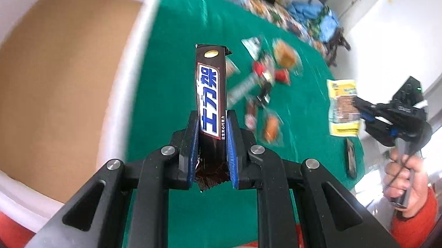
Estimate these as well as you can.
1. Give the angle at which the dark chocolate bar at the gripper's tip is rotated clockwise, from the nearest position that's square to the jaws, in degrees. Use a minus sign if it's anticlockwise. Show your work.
Ends: upper x=210, y=44; lower x=212, y=190
Axis, lower to upper (right, down, forward): x=-0.02, y=-1.00, z=-0.03
Fingers: x=-0.06, y=-0.54, z=0.84
Result: -1
